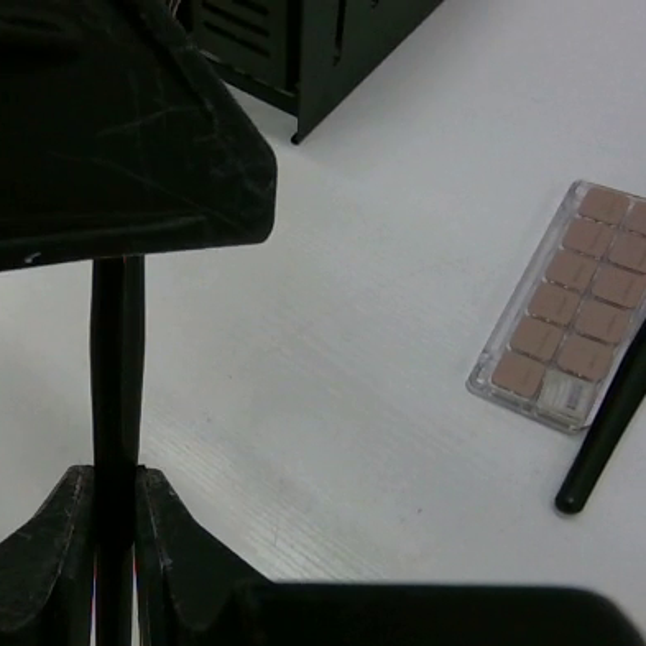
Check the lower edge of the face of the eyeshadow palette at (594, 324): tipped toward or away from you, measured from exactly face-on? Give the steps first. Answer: Normal (right, down, forward): [0.05, -0.49, -0.87]
Result: Toward
